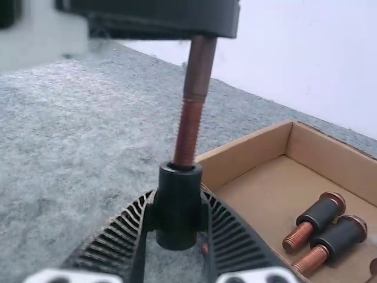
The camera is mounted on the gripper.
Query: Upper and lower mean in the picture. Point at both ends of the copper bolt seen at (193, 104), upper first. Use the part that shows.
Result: (204, 36) and (182, 168)
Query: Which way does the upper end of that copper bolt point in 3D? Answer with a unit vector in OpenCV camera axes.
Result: x=0.15, y=-0.88, z=-0.46
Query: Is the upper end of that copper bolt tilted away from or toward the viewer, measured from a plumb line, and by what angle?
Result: 3 degrees away
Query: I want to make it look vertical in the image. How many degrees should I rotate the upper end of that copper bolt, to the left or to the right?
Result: turn it 9 degrees left
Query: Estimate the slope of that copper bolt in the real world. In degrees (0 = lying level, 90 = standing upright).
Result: 87 degrees
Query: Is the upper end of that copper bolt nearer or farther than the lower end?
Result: nearer
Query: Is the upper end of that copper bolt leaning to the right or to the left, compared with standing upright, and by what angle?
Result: 1 degree left
